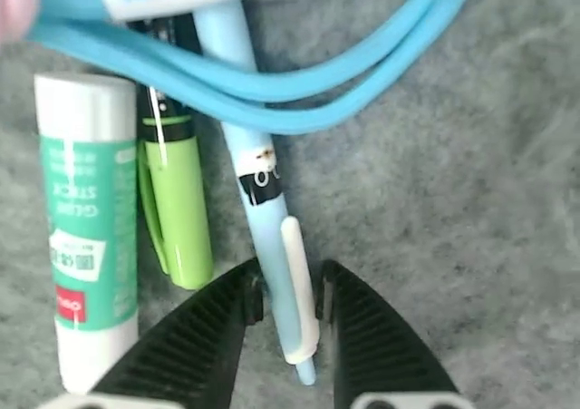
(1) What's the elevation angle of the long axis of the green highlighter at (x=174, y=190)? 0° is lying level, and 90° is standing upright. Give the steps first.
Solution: Ends: upper (x=156, y=85); lower (x=190, y=290)
Axis, lower to upper (right, down, forward): x=-0.05, y=-0.94, z=-0.35
Up: x=0.02, y=0.33, z=-0.94
Result: 1 degree
